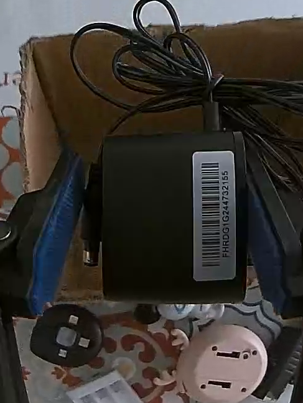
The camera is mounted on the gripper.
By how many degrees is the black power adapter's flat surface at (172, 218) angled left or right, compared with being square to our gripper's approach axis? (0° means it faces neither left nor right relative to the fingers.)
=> left by 6°
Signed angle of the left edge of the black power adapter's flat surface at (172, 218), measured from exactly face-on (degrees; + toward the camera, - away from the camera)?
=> -2
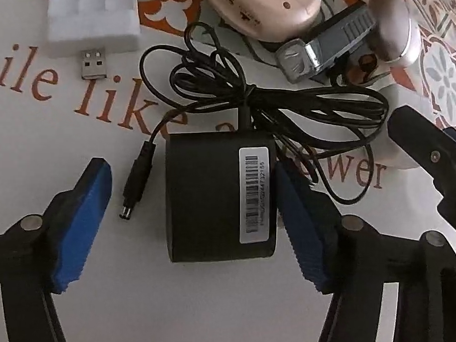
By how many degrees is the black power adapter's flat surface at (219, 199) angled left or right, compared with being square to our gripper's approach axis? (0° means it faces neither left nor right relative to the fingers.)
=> right by 1°
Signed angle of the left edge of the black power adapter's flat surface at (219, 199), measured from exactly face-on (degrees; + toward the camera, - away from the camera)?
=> 7
